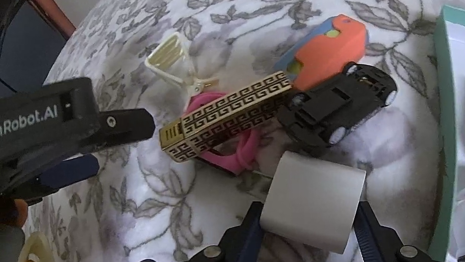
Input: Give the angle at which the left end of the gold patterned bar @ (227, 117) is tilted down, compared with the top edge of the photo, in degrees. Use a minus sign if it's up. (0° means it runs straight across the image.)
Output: 28
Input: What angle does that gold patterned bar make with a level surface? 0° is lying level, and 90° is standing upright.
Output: 6°
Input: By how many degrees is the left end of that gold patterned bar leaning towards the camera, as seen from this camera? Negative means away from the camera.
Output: -7
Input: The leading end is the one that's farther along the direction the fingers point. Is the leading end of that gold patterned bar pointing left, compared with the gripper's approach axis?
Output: no
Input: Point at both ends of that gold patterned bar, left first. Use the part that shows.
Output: (164, 153) and (292, 84)
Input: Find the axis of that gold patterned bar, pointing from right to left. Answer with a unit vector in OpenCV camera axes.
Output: [-0.88, 0.46, 0.11]
